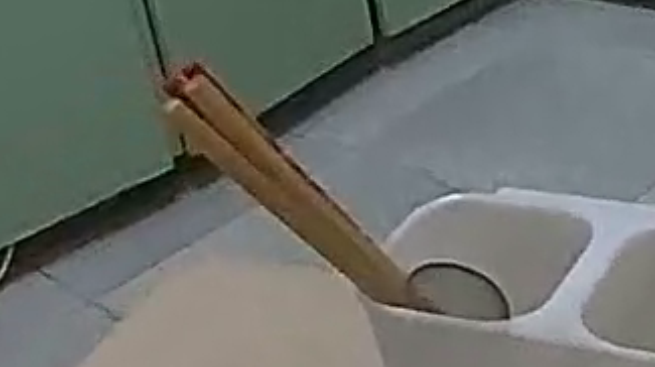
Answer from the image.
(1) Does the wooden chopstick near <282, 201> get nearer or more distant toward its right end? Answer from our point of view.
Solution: more distant
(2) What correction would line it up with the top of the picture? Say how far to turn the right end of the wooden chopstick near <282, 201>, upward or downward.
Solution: turn it 40° up
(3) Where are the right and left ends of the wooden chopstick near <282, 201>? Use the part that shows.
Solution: <404, 301> and <162, 98>
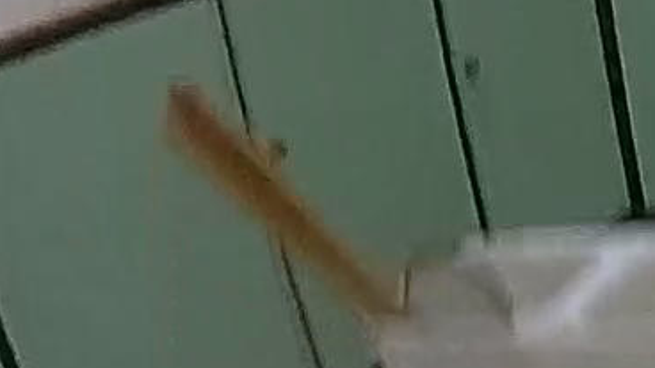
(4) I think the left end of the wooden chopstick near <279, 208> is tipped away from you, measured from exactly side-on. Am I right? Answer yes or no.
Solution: no
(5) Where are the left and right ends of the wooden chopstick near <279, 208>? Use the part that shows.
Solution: <166, 92> and <396, 320>
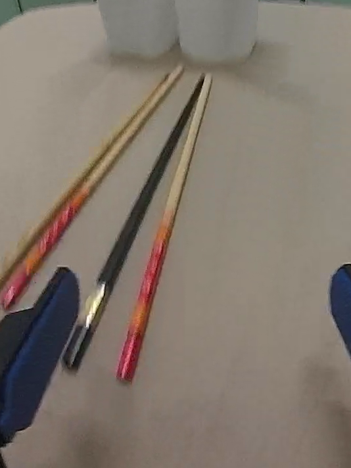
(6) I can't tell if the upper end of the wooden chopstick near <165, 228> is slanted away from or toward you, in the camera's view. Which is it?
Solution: away
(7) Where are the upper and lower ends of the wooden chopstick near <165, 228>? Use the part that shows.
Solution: <210, 74> and <123, 381>
